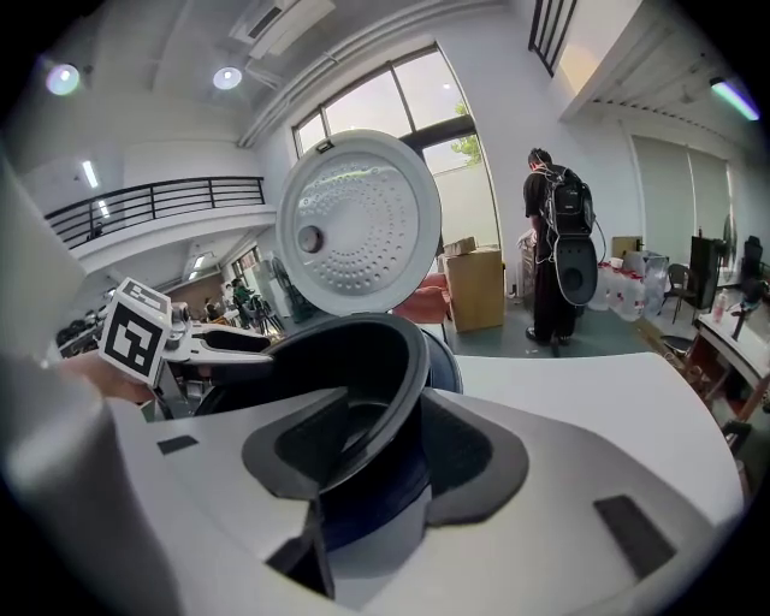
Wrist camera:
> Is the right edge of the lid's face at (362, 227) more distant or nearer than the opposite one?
Nearer
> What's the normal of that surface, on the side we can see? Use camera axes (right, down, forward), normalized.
x=-0.34, y=0.32, z=-0.88
